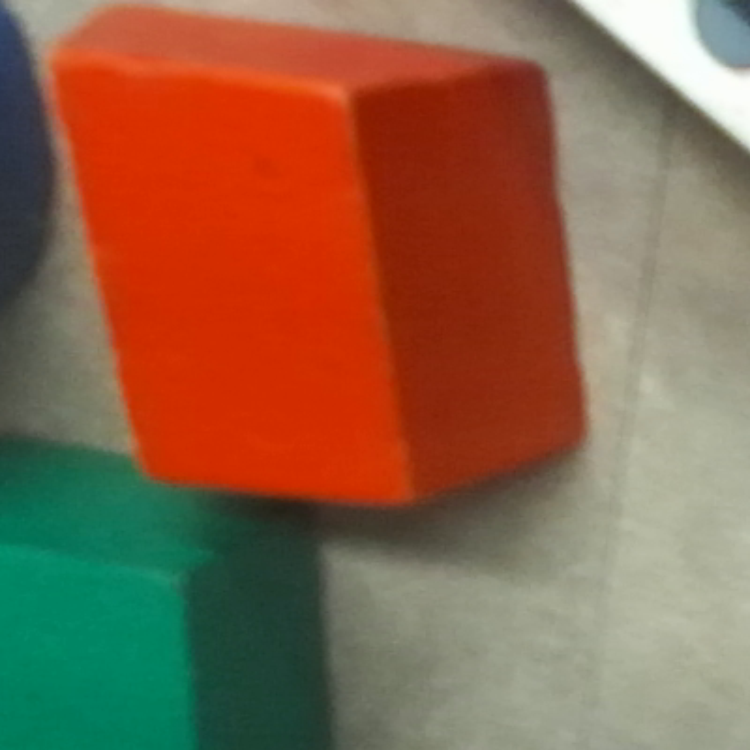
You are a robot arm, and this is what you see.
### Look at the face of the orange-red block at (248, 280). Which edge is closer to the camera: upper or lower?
upper

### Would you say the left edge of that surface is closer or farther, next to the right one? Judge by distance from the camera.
farther

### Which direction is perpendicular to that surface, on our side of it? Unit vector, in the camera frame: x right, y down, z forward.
(-0.36, 0.28, -0.89)

